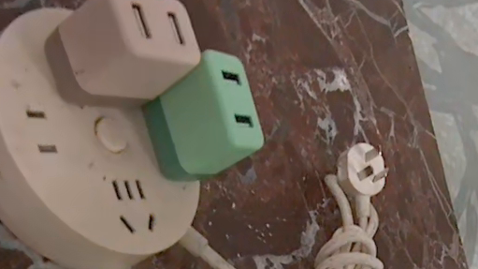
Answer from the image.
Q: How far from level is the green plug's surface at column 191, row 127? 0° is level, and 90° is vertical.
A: 87 degrees
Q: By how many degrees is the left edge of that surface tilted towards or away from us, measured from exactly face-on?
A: away from us by 40 degrees
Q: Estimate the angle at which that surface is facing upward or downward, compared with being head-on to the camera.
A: downward by 2 degrees
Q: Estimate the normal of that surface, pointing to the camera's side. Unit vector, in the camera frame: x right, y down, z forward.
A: (-0.58, 0.03, -0.81)
